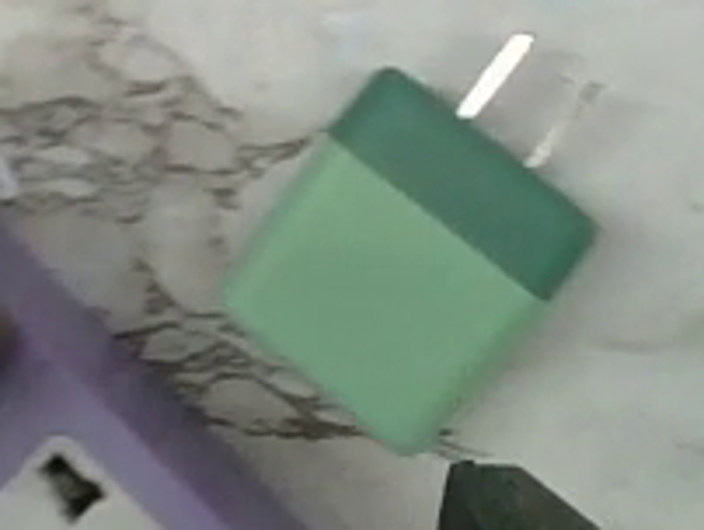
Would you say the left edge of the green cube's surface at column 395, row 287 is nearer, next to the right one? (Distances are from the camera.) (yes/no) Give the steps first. Normal (right, down, forward): (-0.21, 0.06, -0.98)
Result: No
